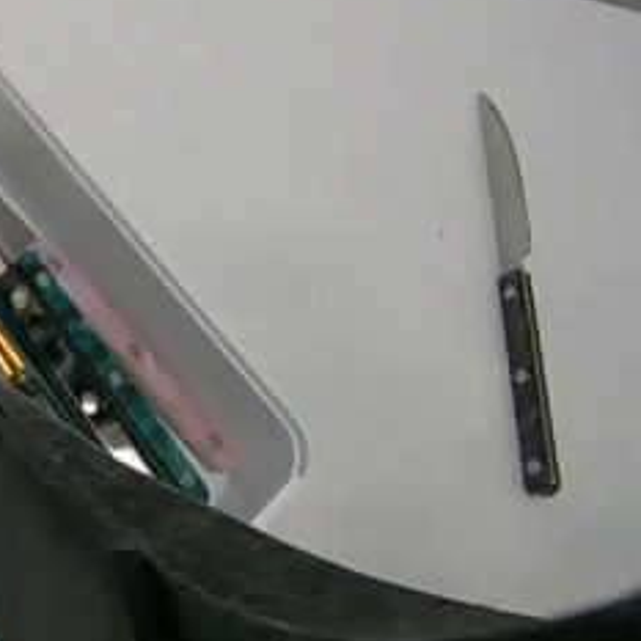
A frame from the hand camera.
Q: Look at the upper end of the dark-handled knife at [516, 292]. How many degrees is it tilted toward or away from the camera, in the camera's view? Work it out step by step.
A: Ends: upper [493, 92]; lower [540, 496]
Axis, lower to upper (right, down, forward): [0.01, -0.82, 0.57]
Result: 37° away.
